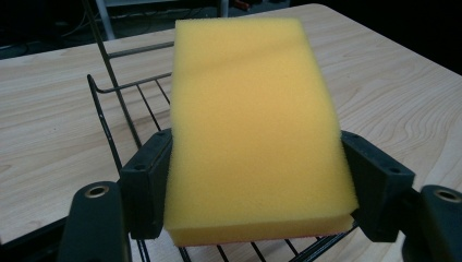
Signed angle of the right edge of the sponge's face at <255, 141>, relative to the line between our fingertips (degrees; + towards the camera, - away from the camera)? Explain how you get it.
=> Normal (right, down, forward): (-0.01, -0.49, -0.87)
Line between the fingertips: (1.00, 0.00, 0.00)
Result: 1
